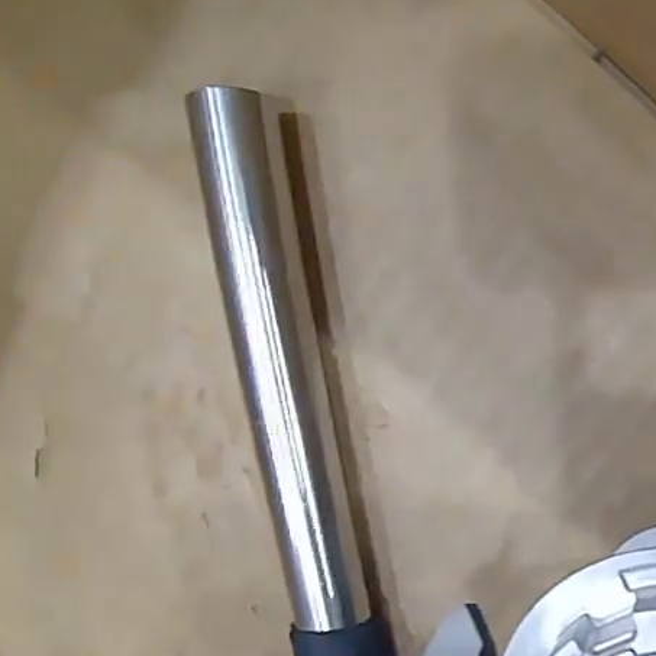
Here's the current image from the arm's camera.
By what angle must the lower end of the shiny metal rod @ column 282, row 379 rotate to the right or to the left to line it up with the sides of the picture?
turn it 12° left
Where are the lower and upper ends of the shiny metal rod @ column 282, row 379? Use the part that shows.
column 339, row 629 and column 225, row 86
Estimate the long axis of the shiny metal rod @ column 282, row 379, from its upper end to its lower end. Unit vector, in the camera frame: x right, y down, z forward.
(0.13, 0.99, -0.02)
